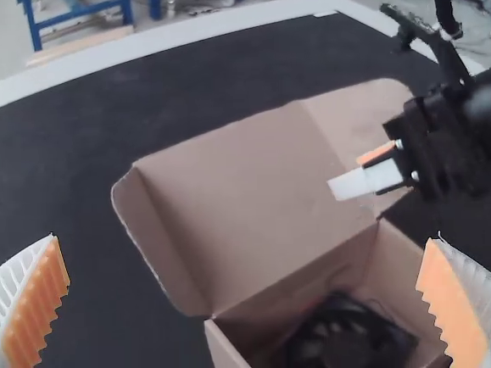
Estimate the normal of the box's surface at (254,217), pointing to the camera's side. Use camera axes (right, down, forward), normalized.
x=0.27, y=-0.33, z=-0.91
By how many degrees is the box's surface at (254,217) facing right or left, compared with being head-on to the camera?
17 degrees right
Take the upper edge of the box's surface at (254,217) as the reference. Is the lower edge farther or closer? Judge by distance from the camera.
closer
